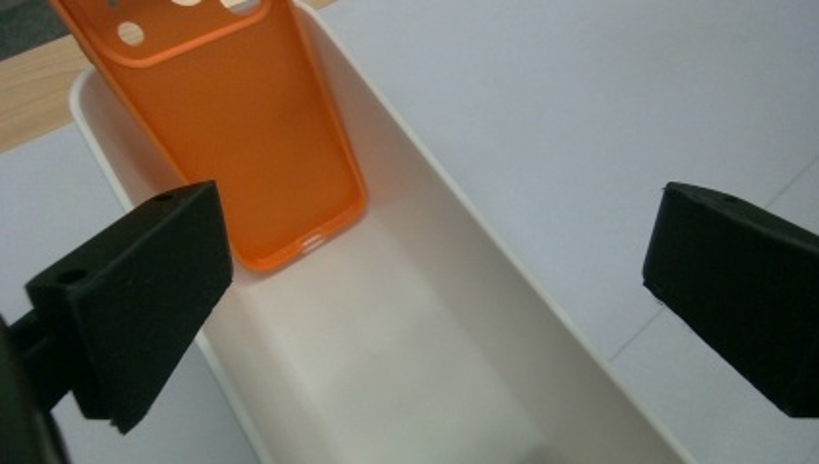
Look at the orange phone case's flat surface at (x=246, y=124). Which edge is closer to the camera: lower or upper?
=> Upper
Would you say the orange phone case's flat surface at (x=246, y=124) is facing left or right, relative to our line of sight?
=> Right
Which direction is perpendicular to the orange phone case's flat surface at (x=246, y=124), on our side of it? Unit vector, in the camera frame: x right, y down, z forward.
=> (0.51, 0.47, -0.72)
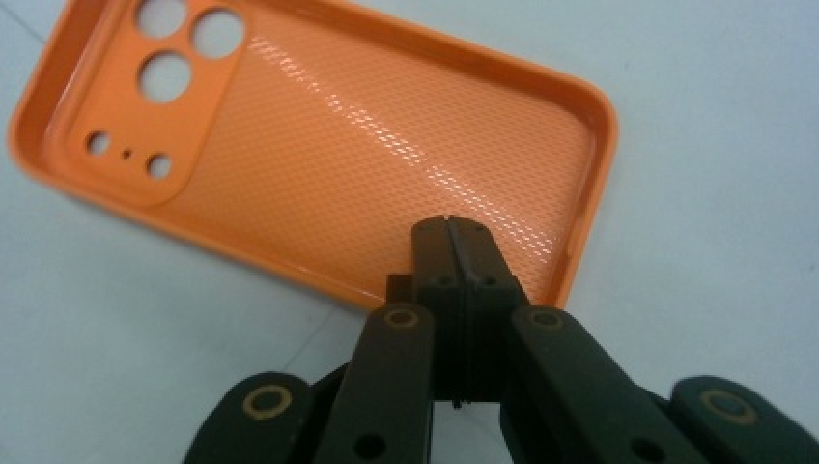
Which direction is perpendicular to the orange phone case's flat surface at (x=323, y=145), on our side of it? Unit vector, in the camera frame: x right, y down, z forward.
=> (-0.05, -0.12, -0.99)
